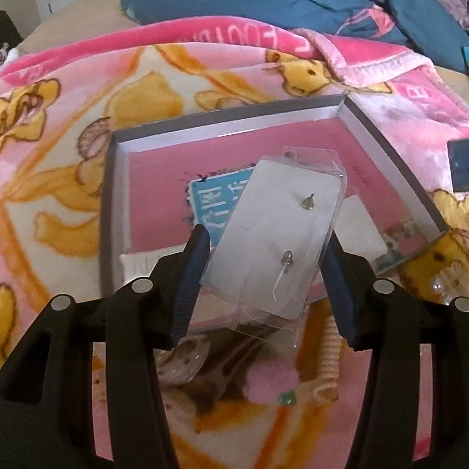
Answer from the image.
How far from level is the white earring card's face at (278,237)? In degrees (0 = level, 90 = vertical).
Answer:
7°.
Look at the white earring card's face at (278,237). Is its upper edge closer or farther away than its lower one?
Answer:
Farther away.
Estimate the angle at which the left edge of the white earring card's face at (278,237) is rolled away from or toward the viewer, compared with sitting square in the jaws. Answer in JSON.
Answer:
{"direction": "away", "degrees": 2}
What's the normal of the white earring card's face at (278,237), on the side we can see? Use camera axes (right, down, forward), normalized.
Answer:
x=-0.10, y=-0.37, z=-0.92
